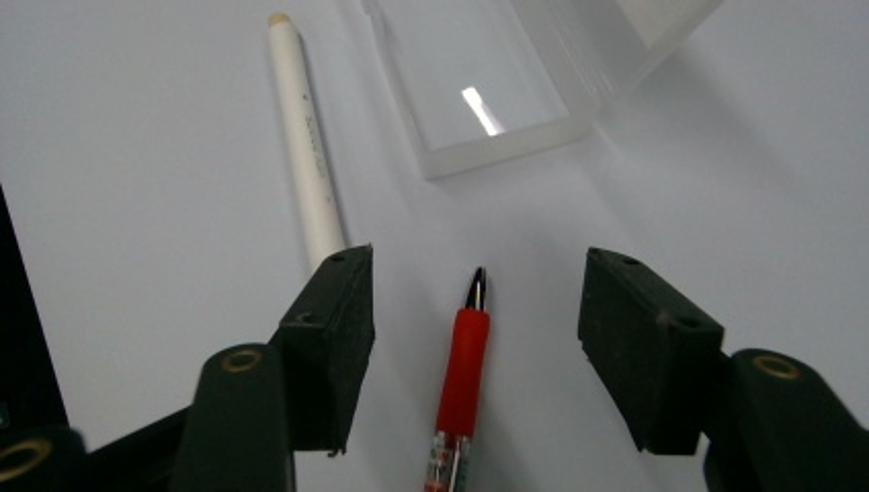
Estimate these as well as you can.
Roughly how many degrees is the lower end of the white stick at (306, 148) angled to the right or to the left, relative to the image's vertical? To the right by 11 deg.
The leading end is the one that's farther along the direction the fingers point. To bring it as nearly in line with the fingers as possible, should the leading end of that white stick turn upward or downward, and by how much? Turn it downward by 51 deg.
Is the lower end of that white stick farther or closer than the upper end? Closer.
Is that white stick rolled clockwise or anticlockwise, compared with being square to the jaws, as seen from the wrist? Anticlockwise.
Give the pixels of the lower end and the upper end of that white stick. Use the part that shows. (330, 266) and (278, 13)
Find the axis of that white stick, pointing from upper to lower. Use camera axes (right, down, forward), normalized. x=0.27, y=0.90, z=-0.34
